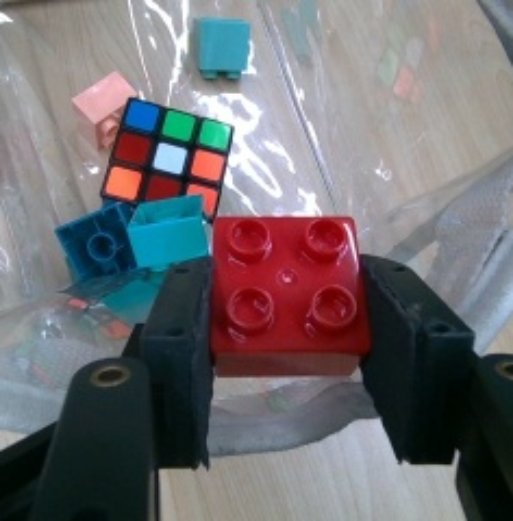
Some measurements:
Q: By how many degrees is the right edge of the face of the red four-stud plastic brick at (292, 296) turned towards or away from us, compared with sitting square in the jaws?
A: towards by 2°
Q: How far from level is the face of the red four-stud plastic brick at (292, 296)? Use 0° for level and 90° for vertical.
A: 23°
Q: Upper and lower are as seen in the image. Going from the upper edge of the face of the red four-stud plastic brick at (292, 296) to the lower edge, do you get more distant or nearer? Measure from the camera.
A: nearer
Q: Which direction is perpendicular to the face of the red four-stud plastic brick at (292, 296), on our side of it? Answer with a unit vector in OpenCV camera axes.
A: x=-0.02, y=-0.52, z=-0.85
